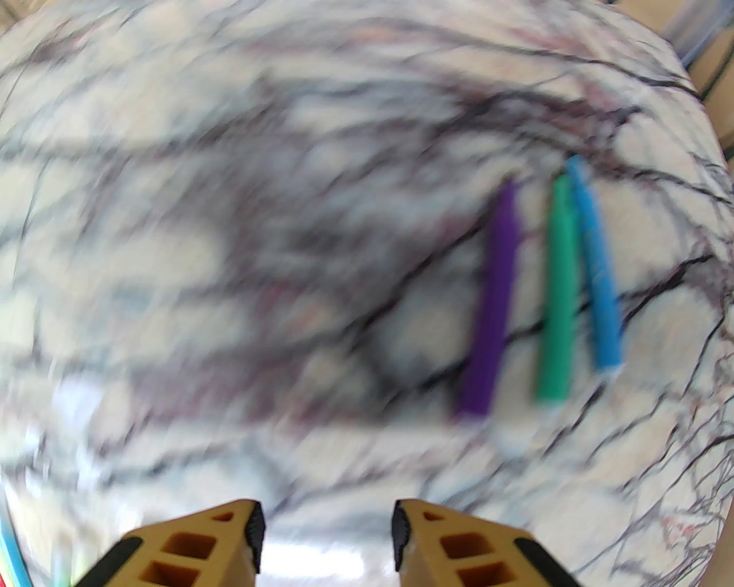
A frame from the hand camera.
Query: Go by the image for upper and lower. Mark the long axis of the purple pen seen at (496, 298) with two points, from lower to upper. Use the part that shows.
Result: (472, 416) and (507, 178)
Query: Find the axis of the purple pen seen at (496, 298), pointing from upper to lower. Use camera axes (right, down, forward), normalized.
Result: x=-0.23, y=0.95, z=-0.21
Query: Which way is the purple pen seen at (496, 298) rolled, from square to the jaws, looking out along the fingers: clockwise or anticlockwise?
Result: Clockwise
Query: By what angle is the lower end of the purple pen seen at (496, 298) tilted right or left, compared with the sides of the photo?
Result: 8° left
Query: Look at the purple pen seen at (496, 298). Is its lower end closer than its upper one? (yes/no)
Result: Yes
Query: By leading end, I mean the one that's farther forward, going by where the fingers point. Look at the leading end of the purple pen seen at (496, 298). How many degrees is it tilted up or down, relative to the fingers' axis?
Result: 52° up
